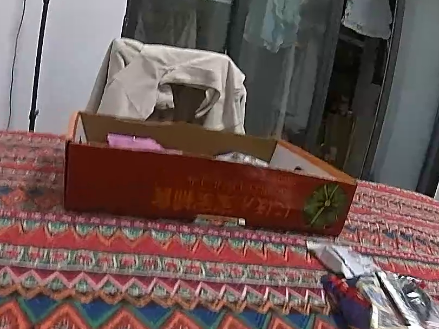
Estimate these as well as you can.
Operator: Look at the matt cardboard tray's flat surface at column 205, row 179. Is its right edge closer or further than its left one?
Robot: Further
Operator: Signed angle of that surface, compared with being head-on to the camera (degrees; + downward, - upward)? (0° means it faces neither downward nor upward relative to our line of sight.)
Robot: 21
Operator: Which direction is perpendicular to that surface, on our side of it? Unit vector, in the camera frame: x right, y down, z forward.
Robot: x=0.28, y=0.31, z=-0.91
